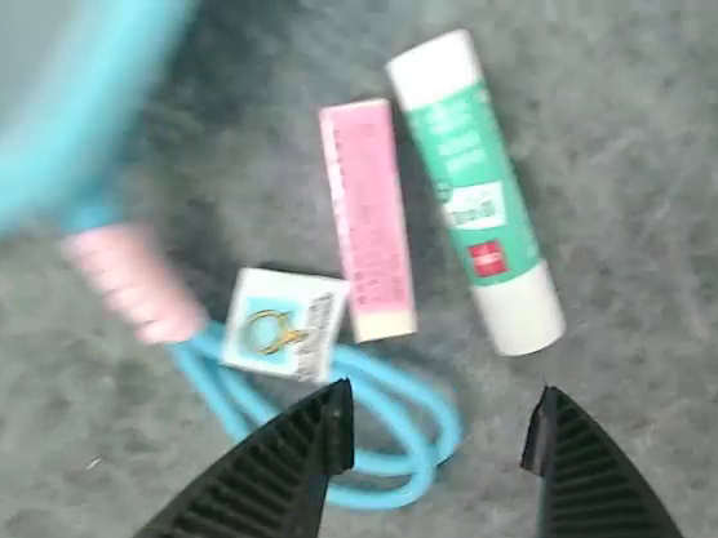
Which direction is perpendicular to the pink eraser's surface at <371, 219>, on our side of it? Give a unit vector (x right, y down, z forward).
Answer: [-0.03, 0.24, -0.97]
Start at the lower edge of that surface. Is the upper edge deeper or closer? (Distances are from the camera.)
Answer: Closer
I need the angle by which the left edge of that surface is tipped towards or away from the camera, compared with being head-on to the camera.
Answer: 1 degree away
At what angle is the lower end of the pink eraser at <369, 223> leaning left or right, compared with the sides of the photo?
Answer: 9 degrees right
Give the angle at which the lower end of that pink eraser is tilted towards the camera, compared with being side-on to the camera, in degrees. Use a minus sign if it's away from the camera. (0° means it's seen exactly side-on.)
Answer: -10
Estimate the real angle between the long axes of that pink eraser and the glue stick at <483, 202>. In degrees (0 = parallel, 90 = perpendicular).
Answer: 14 degrees
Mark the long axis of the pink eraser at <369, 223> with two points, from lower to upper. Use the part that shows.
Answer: <387, 336> and <350, 103>
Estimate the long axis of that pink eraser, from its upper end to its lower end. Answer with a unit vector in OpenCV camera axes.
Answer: [0.16, 0.96, 0.23]
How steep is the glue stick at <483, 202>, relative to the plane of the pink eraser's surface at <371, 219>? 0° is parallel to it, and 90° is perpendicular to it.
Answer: 1 degree
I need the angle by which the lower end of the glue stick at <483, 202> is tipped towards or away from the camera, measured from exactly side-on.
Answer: 10 degrees away
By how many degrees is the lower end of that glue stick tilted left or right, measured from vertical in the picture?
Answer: 20 degrees right
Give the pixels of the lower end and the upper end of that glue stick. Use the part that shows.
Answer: <536, 350> and <427, 42>
